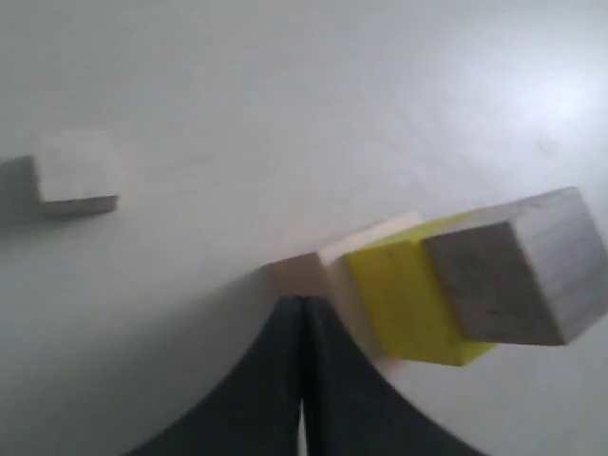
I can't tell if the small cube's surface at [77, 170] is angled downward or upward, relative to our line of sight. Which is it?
up
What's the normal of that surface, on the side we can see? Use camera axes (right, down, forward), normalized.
(0.43, -0.21, -0.88)
